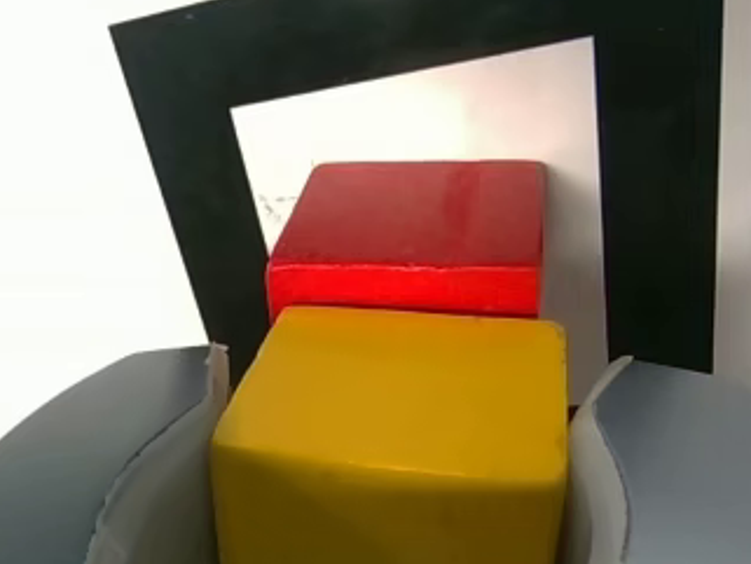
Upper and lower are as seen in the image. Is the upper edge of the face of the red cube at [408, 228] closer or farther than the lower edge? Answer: Farther
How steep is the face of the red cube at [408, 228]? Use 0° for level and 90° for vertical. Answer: 89 degrees
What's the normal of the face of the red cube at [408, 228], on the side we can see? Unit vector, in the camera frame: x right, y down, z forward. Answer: x=-0.03, y=-0.88, z=-0.47
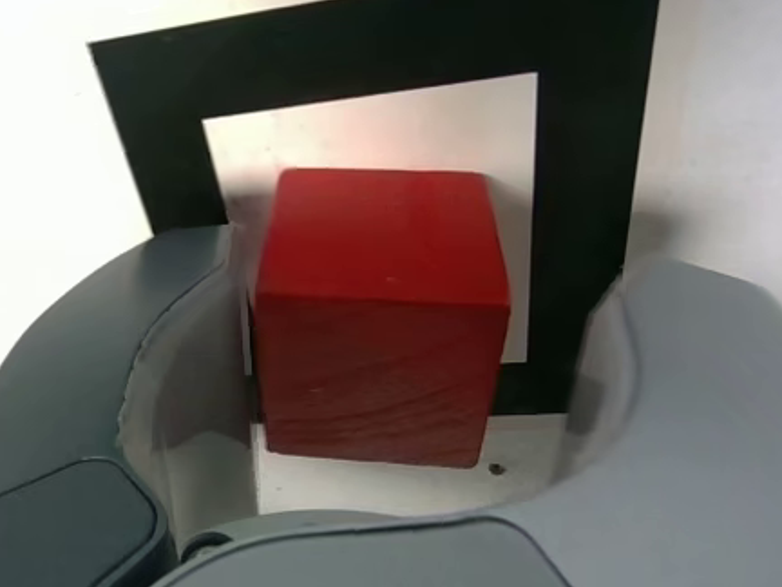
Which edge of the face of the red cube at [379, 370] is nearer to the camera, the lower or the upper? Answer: Upper
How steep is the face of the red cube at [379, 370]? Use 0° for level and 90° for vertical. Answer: 3 degrees
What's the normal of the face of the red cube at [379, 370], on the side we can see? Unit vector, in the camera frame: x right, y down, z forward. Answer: x=-0.01, y=0.58, z=-0.81
